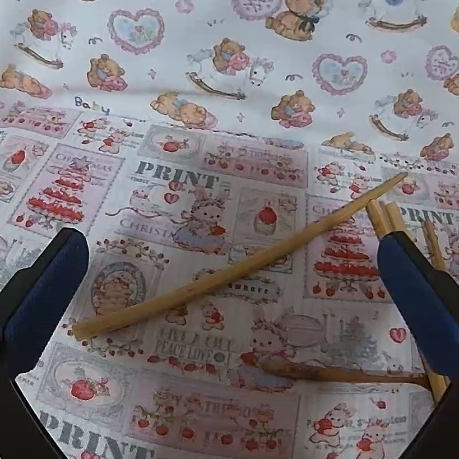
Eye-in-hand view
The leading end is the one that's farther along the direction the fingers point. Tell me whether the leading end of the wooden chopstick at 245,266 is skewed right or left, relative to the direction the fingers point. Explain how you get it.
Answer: Ends: right 406,173; left 74,336
Axis, left to right (right, down, forward): x=0.85, y=-0.38, z=0.36
Fingers: x=-0.01, y=-0.52, z=0.85
Result: right
